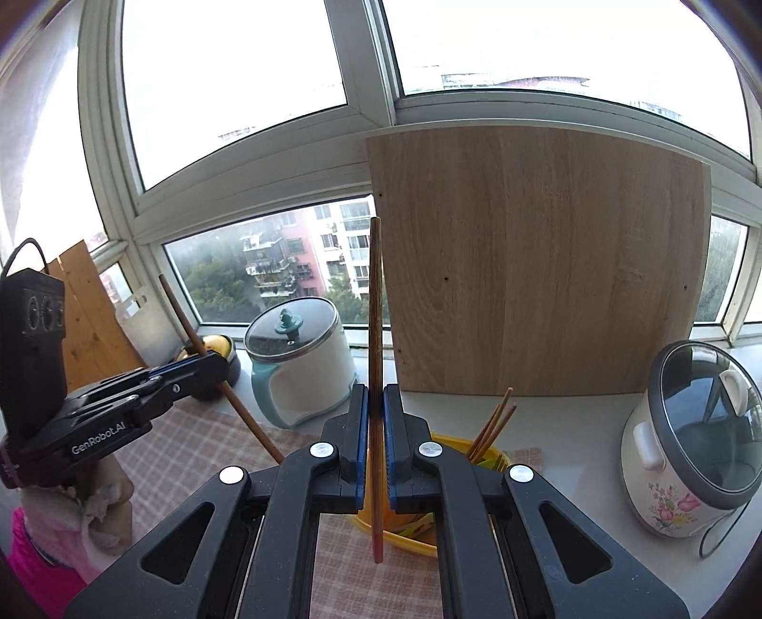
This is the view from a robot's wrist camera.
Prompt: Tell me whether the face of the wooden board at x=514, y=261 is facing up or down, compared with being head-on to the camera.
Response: down

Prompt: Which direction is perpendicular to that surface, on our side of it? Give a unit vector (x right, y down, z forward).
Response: (-0.28, 0.42, -0.86)

